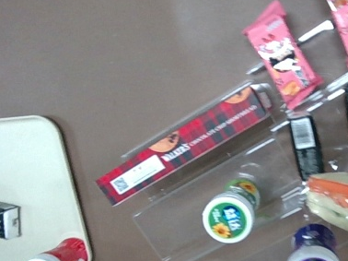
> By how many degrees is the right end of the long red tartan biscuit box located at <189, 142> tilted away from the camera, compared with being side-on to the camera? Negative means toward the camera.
-22
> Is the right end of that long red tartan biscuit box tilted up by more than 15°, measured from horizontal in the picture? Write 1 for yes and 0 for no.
1
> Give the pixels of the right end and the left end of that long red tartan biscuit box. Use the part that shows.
<266, 94> and <105, 195>
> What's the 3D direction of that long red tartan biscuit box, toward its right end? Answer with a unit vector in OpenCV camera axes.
x=0.77, y=-0.52, z=-0.37
